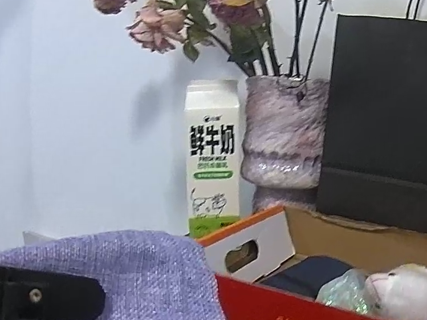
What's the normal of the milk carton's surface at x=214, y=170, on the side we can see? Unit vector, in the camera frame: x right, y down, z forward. (-0.01, 0.14, -0.99)
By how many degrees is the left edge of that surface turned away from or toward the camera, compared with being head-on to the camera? Away by 1 degree.
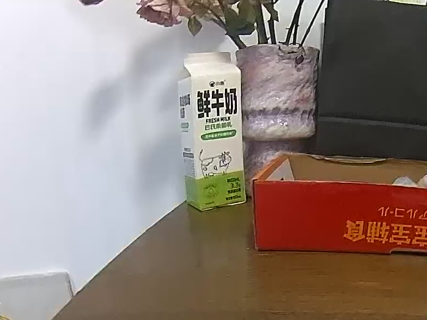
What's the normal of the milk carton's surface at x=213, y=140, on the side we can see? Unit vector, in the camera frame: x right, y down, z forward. (0.32, 0.08, -0.94)
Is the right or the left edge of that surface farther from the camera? Right.
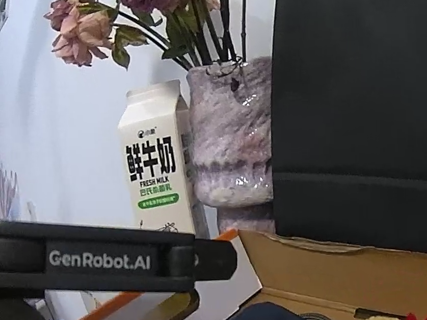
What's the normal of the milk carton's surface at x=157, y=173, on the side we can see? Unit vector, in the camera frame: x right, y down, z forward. (-0.16, 0.14, -0.98)
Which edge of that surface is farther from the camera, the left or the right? Left.
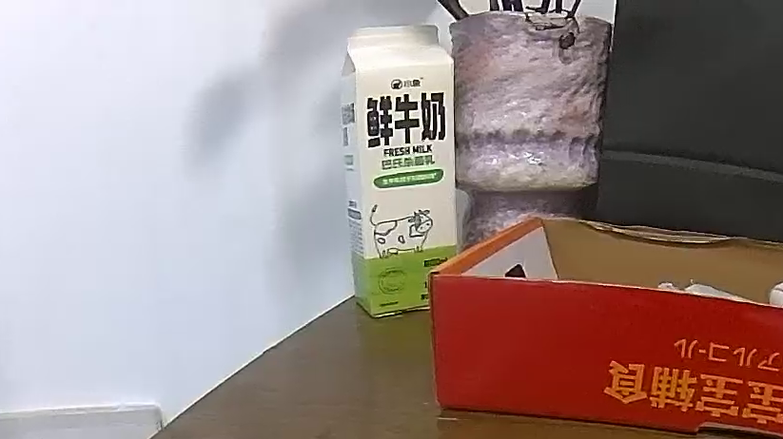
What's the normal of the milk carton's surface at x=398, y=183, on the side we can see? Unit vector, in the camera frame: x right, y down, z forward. (0.22, 0.09, -0.97)
